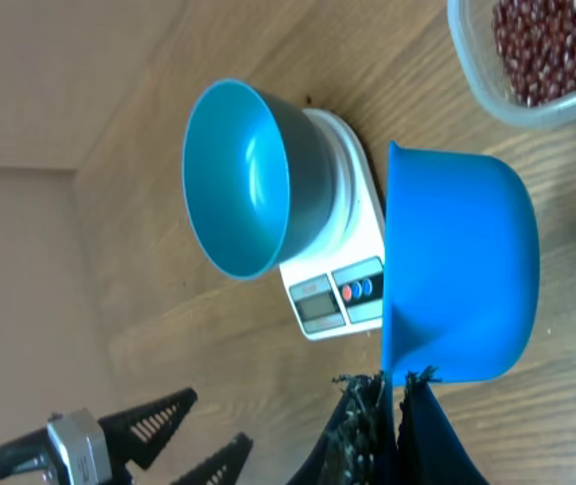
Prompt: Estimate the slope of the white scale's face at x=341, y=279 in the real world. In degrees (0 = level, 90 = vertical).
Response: 6 degrees.

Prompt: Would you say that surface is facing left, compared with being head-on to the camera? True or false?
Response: True.

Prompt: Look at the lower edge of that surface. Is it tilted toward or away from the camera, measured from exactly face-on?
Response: Away.

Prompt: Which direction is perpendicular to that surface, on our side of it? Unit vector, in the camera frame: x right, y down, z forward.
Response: x=-0.77, y=0.21, z=-0.61

